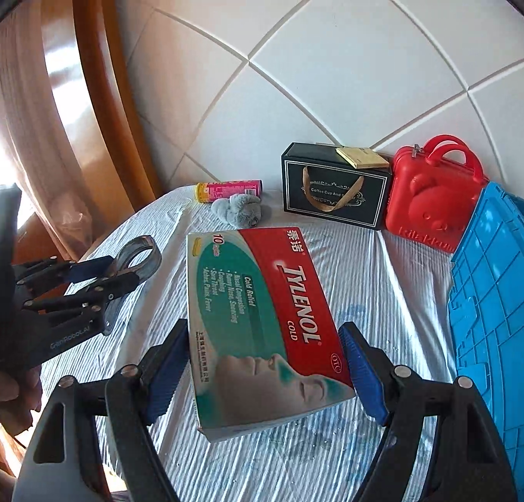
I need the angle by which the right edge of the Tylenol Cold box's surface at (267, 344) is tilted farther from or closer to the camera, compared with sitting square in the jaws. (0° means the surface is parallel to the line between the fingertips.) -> 8 deg farther.
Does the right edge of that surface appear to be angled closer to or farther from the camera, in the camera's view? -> Farther.
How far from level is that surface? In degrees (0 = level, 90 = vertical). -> 13 deg.
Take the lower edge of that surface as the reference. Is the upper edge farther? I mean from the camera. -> Yes.
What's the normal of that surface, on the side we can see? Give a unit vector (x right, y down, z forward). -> [0.13, -0.67, -0.74]
